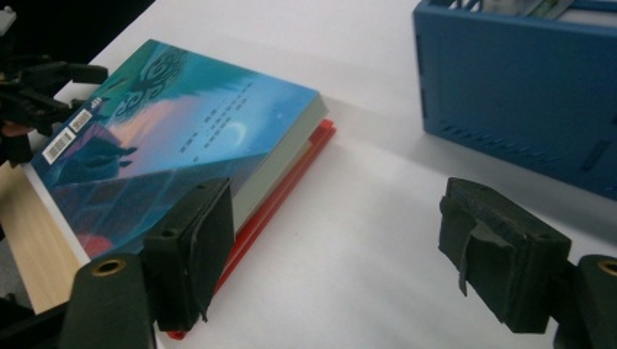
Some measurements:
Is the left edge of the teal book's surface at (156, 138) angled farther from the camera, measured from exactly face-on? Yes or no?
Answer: Yes
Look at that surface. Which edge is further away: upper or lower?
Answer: Upper
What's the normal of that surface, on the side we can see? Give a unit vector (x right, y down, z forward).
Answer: (-0.37, -0.47, -0.80)
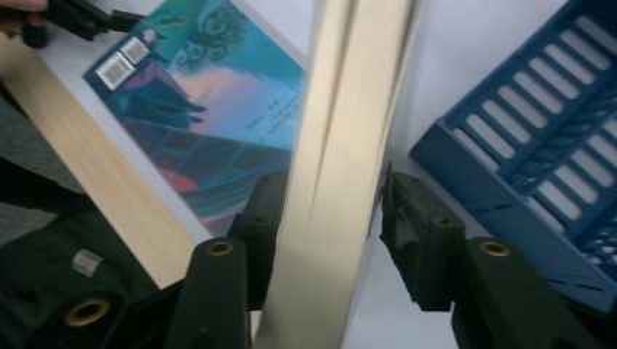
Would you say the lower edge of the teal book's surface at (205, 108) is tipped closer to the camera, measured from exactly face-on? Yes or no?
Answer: Yes
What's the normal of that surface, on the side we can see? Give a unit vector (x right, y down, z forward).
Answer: (-0.10, -0.17, -0.98)
